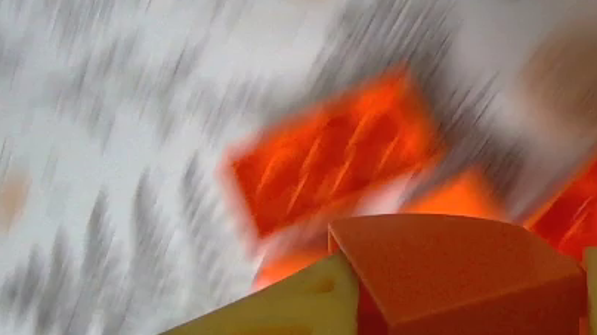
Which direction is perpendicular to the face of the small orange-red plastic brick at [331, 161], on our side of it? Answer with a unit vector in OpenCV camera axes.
[-0.38, 0.04, -0.93]
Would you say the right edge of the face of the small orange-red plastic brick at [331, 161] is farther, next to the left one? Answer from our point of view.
no
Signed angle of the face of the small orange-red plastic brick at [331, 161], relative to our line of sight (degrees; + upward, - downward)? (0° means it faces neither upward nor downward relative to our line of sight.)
-2
